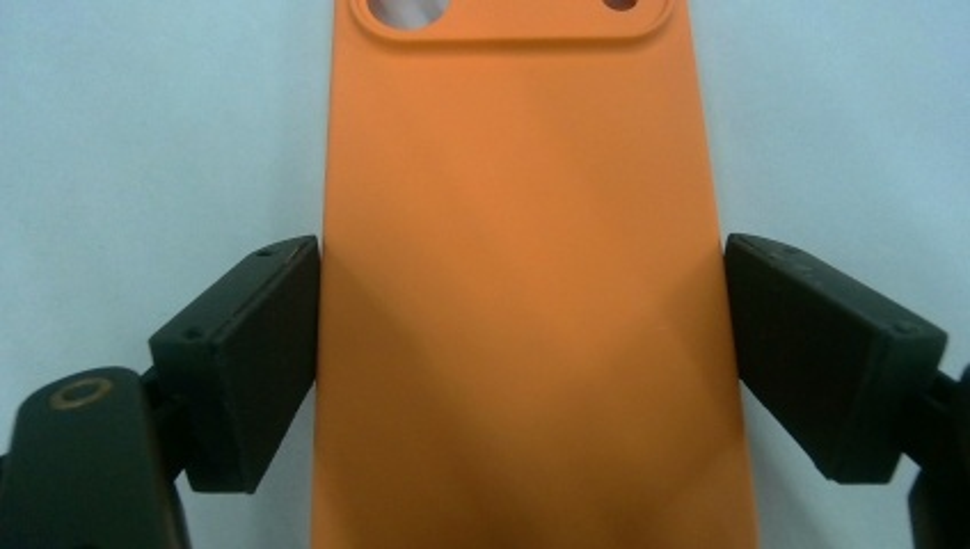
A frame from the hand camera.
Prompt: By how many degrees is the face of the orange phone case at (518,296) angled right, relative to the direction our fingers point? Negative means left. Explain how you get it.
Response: Normal (right, down, forward): x=-0.02, y=-0.21, z=-0.98
Fingers: x=-0.01, y=-0.29, z=0.96
Result: -2

